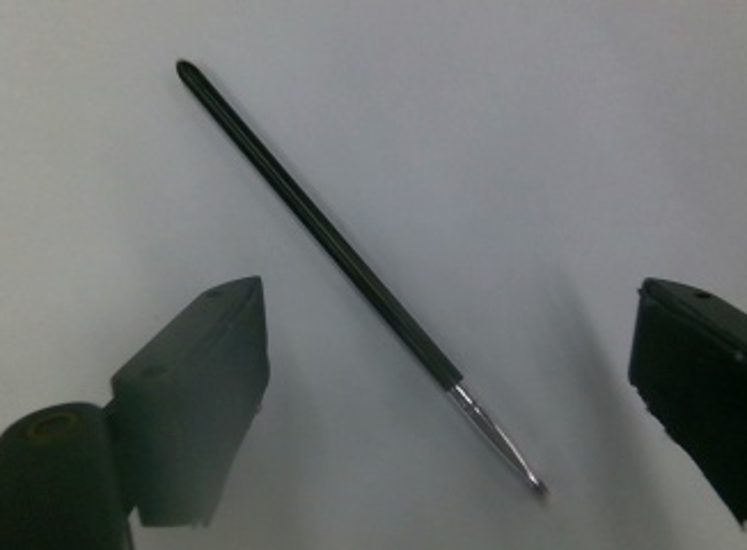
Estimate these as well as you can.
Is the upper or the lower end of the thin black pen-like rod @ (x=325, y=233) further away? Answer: upper
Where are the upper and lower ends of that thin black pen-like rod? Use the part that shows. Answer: (x=178, y=62) and (x=456, y=384)
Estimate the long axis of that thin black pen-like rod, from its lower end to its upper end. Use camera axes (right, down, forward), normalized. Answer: [-0.65, -0.75, 0.11]
